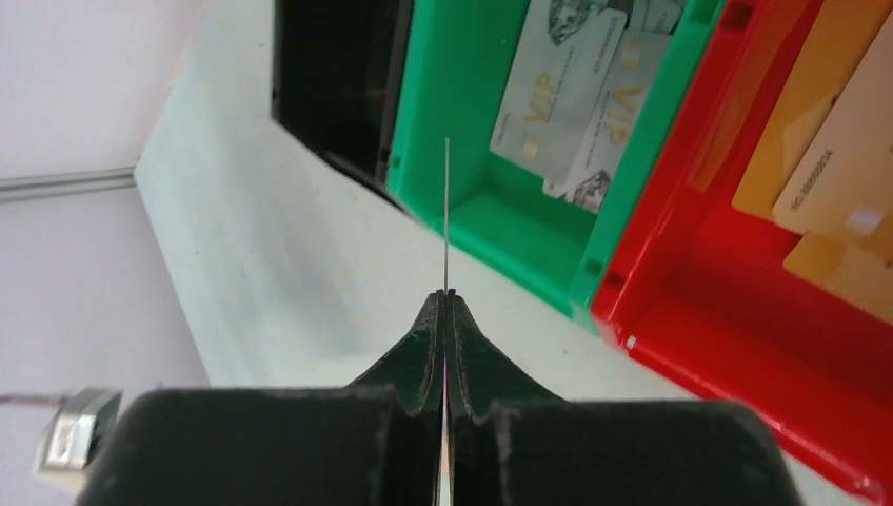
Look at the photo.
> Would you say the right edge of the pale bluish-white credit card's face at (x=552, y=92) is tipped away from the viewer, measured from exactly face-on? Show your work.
Normal (right, down, forward): x=-0.66, y=0.23, z=-0.71
Result: No
